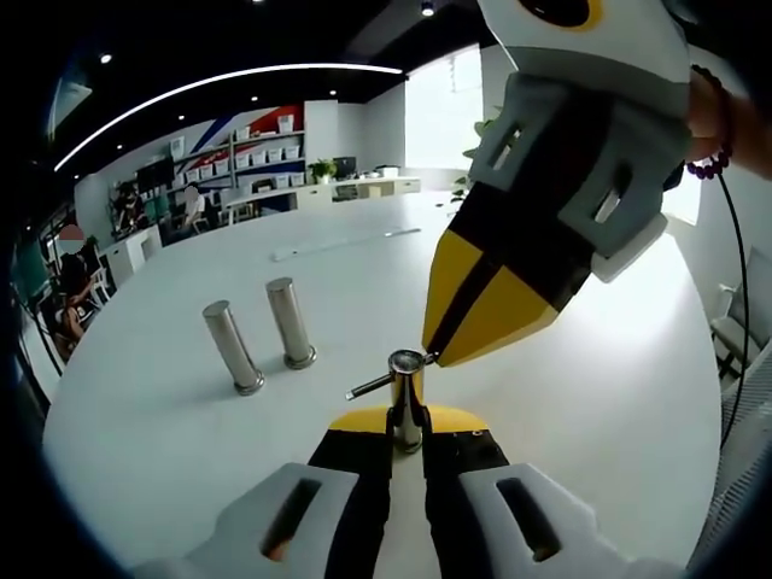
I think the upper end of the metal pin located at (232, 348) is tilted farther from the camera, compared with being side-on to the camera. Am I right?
no
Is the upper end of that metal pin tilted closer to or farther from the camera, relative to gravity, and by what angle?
farther from the camera by 1°
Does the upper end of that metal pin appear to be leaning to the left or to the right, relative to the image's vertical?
to the left
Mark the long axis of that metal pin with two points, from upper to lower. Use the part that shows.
(213, 303) and (254, 391)
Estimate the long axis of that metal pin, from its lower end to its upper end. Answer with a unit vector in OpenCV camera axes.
[-0.05, -0.89, -0.45]
